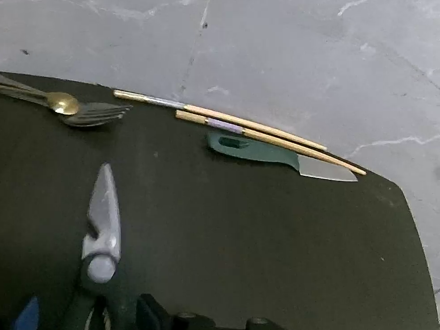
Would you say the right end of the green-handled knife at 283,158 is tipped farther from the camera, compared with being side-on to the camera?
Yep
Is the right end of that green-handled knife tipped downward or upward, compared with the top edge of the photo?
Downward
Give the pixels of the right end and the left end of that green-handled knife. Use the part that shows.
356,181 and 207,138
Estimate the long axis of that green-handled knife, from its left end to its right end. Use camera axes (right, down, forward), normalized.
(0.90, 0.18, 0.39)
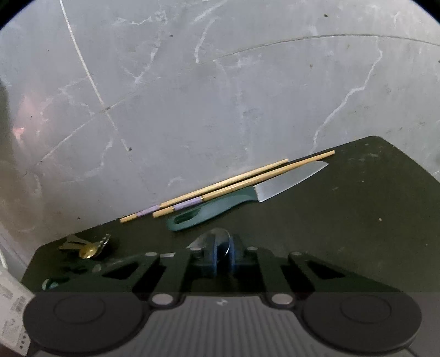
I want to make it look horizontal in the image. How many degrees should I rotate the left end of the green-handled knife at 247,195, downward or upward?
Turn it 21° upward
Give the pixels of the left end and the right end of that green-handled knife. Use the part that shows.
166,226 and 327,163
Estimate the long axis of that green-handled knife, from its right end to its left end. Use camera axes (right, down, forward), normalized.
(-0.93, 0.36, -0.01)
